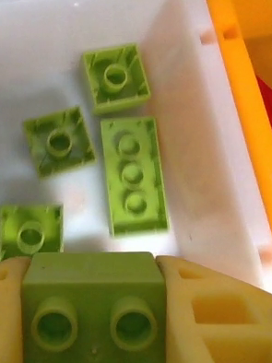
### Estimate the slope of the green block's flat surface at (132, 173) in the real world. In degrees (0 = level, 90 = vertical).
2 degrees.

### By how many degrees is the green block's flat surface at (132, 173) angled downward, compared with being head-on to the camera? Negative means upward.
-3

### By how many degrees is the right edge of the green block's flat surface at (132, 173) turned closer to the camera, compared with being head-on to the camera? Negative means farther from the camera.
-12

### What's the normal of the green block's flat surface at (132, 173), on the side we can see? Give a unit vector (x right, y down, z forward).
[0.22, -0.04, -0.98]

